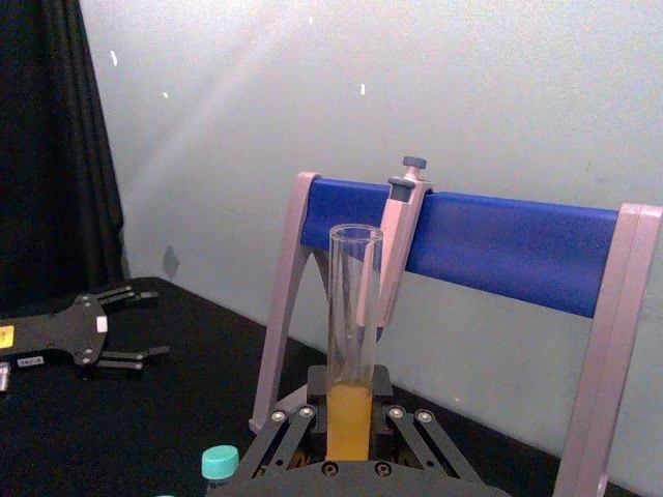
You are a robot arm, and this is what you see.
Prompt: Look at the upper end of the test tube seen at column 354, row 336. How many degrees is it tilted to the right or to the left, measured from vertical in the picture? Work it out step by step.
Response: Ends: upper column 362, row 224; lower column 344, row 461
Result: 4° right.

